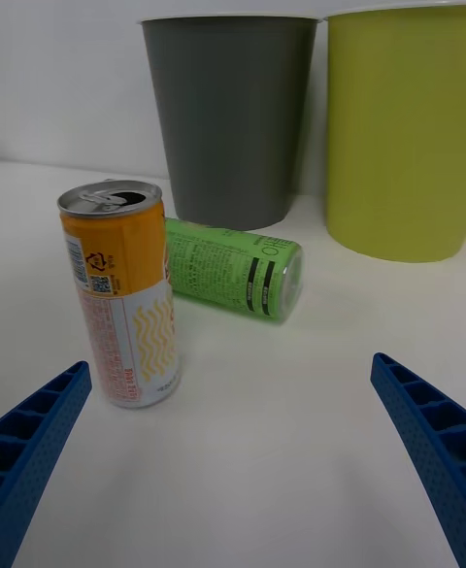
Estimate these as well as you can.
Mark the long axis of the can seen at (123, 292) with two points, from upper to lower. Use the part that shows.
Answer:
(103, 181) and (144, 405)
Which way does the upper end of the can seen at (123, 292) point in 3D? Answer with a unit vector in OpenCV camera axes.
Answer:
[-0.01, -0.85, -0.53]
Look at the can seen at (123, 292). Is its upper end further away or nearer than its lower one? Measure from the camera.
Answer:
nearer
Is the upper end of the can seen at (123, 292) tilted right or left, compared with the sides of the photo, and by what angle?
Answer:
10° left
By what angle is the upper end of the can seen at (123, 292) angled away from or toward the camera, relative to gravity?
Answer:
1° away from the camera
